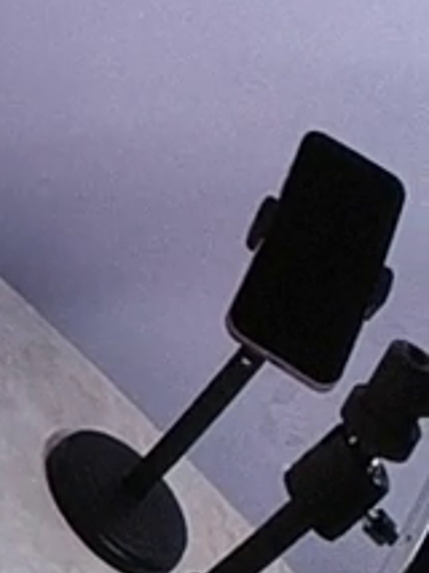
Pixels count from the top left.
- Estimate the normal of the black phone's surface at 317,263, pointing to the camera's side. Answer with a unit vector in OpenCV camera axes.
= (0.22, -0.40, -0.89)
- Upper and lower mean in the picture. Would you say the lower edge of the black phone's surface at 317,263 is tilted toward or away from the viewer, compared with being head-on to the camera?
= toward
